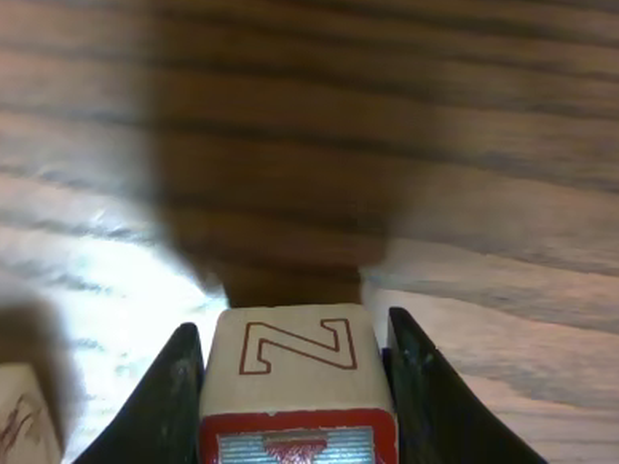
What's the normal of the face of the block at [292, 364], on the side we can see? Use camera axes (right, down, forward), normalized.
x=0.00, y=-0.87, z=-0.49

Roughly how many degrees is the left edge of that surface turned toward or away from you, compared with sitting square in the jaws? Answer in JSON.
{"direction": "away", "degrees": 2}

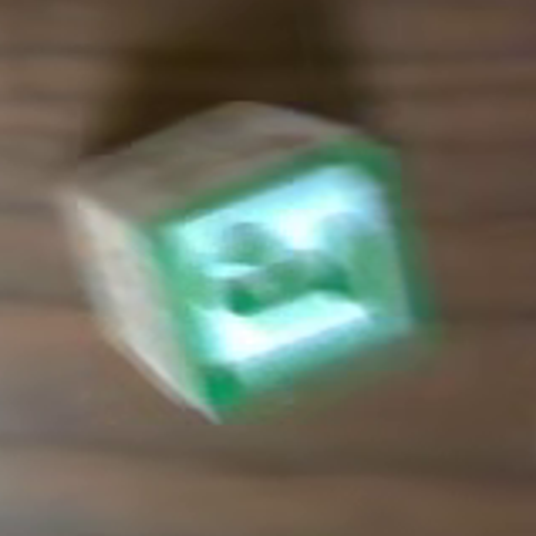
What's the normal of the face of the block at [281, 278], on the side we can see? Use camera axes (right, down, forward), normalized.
x=0.44, y=0.28, z=-0.85

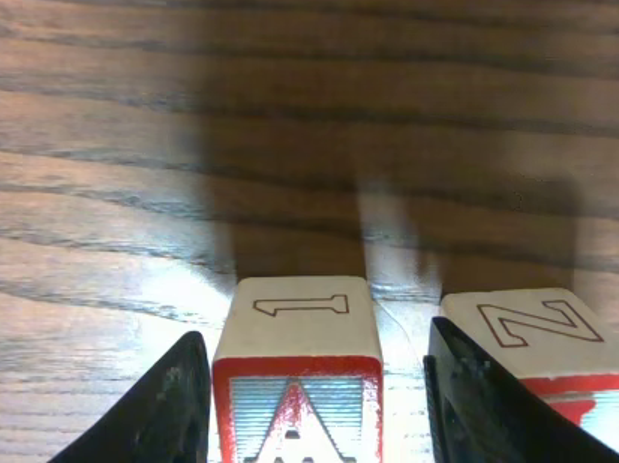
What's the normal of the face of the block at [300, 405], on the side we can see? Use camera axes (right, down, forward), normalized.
x=-0.02, y=0.26, z=-0.97

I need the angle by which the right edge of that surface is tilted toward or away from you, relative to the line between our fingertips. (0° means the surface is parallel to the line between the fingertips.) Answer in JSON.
{"direction": "toward", "degrees": 1}

